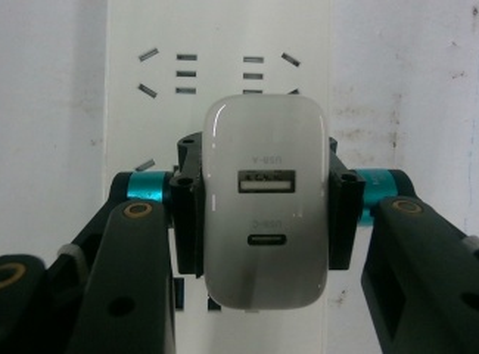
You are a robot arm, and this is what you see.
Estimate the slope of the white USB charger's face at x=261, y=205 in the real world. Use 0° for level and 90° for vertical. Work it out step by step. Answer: Normal (right, down, forward): [0.00, 0.04, -1.00]
Up: [0.07, -0.01, -1.00]
Result: 4°
